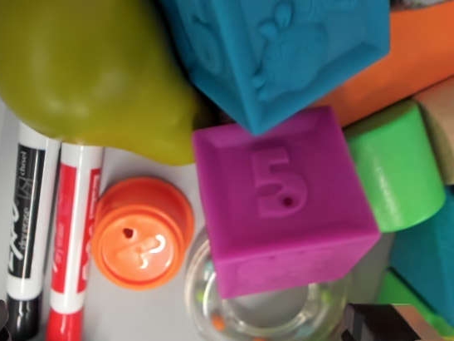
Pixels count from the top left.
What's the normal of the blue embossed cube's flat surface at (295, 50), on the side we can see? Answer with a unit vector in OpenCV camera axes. [0.46, 0.35, -0.82]
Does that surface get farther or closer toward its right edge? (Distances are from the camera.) farther
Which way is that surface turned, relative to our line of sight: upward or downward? down
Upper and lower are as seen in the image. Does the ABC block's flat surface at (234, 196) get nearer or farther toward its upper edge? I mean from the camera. farther
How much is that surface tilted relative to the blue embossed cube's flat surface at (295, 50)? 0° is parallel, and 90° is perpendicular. 52 degrees
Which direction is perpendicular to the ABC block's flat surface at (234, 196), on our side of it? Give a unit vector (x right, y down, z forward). [0.01, -0.40, -0.92]
